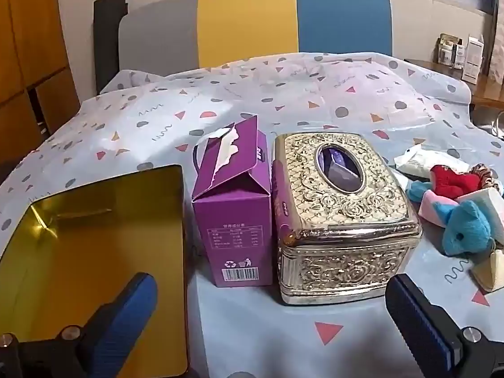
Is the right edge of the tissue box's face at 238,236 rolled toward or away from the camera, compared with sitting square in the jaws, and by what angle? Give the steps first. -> Normal (right, down, forward): (0.04, 0.59, -0.80)
Line between the fingertips: (1.00, 0.01, -0.05)
Result: 5° away.
